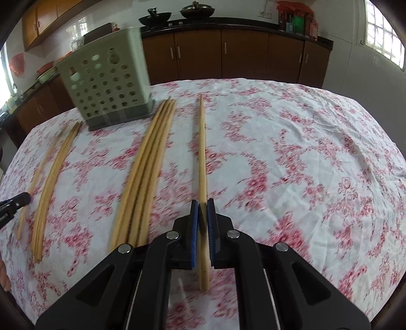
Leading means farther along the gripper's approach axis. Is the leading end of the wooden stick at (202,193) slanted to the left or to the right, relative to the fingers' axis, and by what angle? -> 1 degree left
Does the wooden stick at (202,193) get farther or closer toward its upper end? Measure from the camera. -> farther
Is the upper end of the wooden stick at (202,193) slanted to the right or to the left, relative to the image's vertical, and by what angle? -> 1 degree left
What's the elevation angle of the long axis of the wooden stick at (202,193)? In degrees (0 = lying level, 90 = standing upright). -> 1 degree
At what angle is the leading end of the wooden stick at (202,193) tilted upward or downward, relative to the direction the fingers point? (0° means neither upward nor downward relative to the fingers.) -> 37 degrees up
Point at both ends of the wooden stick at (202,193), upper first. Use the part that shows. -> (201,94) and (204,290)
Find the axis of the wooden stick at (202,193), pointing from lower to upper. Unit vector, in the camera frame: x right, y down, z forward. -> (-0.01, -0.78, 0.62)
